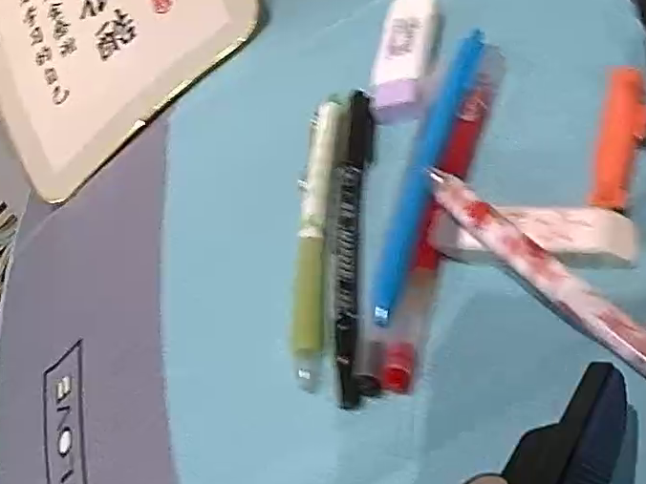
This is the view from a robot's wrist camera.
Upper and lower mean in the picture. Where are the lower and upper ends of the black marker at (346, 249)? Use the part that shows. (349, 408) and (363, 92)
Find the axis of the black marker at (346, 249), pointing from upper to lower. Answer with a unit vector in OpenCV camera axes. x=-0.07, y=0.79, z=-0.61
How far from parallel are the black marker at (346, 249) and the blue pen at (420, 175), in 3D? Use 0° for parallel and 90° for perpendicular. 16 deg
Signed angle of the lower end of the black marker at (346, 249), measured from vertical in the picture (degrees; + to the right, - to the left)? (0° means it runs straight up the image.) -3
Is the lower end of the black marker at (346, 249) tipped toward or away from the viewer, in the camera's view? toward the viewer
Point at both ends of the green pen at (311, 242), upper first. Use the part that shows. (331, 96) and (309, 389)
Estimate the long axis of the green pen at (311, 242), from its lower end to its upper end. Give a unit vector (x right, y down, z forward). x=0.06, y=-0.79, z=0.60
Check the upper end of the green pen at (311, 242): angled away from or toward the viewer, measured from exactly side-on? away from the viewer
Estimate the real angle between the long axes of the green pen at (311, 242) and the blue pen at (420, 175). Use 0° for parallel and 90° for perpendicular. 17 deg
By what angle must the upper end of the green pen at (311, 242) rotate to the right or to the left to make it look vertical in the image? turn it to the left by 4 deg
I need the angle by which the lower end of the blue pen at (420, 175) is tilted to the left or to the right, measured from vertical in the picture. to the left by 18 deg
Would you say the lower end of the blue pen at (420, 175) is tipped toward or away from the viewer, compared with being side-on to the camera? toward the viewer
